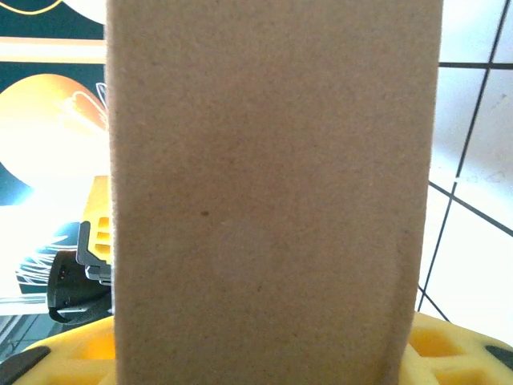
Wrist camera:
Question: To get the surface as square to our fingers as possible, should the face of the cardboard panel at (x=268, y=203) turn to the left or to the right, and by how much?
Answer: turn it left by 5°

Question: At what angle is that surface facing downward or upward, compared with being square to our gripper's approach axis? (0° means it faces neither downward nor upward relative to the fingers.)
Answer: up by 17°

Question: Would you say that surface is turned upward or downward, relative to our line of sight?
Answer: down

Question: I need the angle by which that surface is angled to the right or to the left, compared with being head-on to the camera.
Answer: right by 7°

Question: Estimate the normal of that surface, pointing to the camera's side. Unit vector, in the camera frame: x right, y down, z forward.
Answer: (0.08, 0.16, -0.98)

